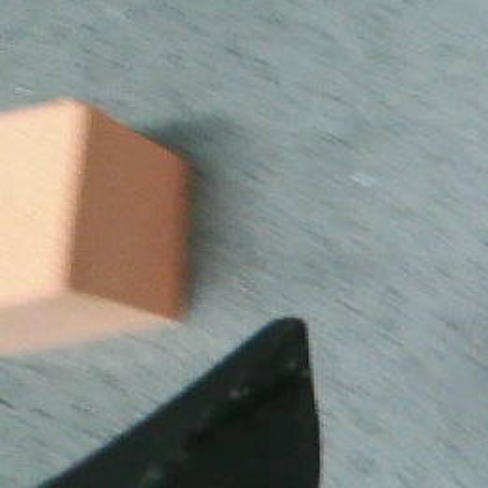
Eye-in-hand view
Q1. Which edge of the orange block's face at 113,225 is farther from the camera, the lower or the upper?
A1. the upper edge

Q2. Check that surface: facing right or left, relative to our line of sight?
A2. right

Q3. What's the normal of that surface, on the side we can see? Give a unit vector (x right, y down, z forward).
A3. [0.89, -0.10, -0.45]

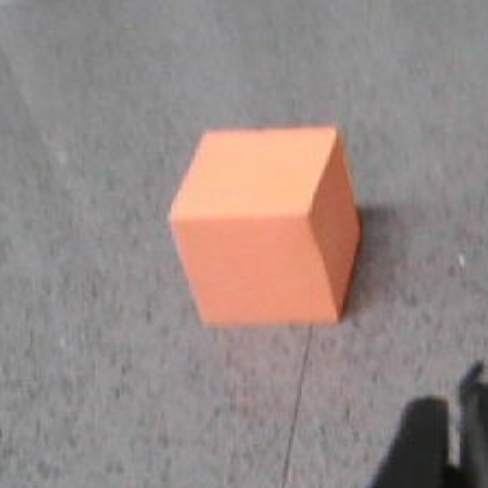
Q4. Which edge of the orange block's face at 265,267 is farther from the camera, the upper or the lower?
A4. the lower edge

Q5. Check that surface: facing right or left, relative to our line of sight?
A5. left

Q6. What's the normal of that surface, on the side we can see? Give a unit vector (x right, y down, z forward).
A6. [-0.21, 0.67, -0.71]

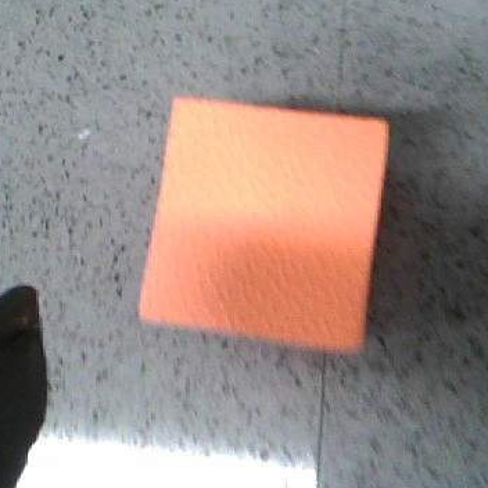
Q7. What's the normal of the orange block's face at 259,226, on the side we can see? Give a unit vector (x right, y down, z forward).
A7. [-0.14, -0.11, -0.98]

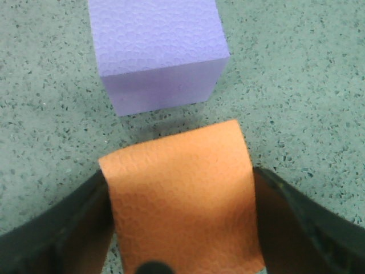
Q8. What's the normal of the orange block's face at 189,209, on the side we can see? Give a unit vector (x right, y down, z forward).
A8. [0.13, -0.08, -0.99]

